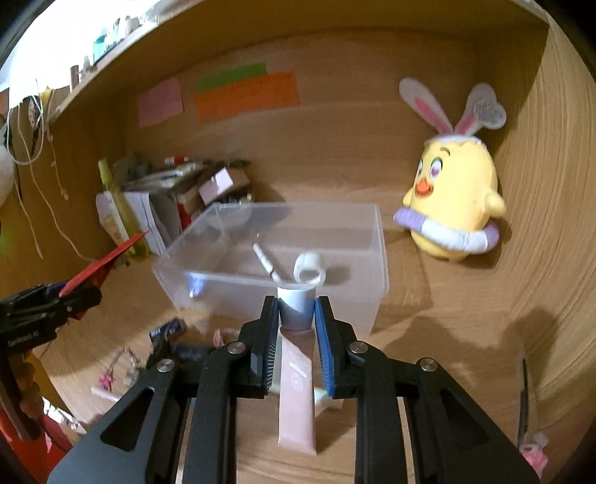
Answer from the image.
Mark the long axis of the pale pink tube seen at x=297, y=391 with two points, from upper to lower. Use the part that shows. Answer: x=295, y=326 and x=300, y=455
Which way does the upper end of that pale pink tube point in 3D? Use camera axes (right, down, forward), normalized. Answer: x=-0.05, y=-0.71, z=0.71
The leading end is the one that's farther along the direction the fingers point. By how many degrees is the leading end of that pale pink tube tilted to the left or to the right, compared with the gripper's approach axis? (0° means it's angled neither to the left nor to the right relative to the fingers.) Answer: 2 deg to the left
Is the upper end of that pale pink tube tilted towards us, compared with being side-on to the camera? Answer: No
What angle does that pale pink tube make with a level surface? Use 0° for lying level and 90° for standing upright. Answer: 11 deg
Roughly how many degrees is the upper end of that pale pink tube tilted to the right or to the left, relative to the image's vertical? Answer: 2 deg to the left
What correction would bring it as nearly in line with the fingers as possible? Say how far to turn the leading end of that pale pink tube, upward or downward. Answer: Turn it 32 deg downward
